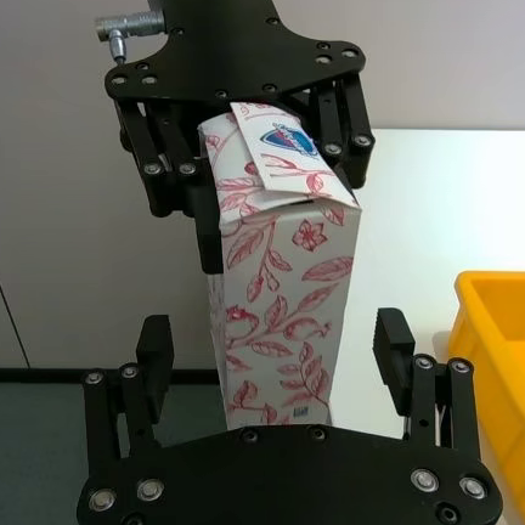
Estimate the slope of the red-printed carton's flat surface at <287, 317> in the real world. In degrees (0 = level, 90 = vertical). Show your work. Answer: Normal (right, down, forward): x=0.18, y=0.58, z=-0.79
Up: x=0.00, y=-0.80, z=-0.60
Result: 89 degrees
